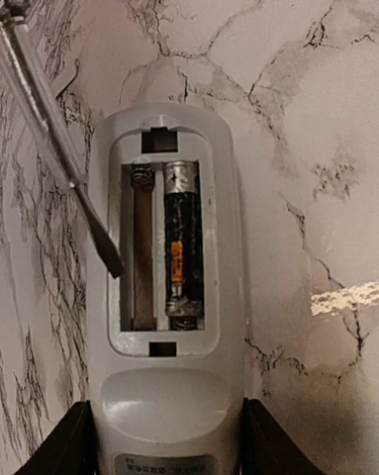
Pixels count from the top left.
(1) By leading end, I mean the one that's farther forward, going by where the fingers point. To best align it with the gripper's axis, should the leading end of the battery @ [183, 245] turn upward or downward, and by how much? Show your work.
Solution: Ends: upper [181, 160]; lower [184, 330]
Axis, lower to upper (right, down, forward): (-0.02, -0.98, 0.19)
Fingers: (-0.07, -0.39, 0.92)
Result: turn it down by 56°
